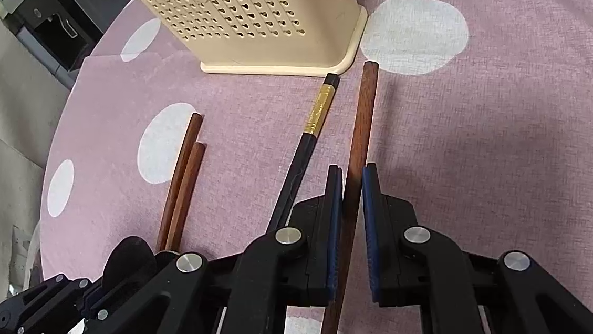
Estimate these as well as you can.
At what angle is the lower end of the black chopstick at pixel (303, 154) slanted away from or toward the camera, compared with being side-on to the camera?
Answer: 14° toward
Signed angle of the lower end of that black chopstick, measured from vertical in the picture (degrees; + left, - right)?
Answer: 21
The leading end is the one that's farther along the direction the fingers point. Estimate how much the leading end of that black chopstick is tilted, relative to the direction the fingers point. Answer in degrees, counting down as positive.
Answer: -47
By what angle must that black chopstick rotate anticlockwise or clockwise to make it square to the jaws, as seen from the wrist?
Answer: turn it 23° anticlockwise
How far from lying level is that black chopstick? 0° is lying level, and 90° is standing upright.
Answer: 2°
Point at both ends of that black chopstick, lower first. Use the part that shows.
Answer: (272, 234) and (334, 74)
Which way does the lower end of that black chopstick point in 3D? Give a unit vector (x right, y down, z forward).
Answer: x=-0.36, y=0.92, z=-0.19
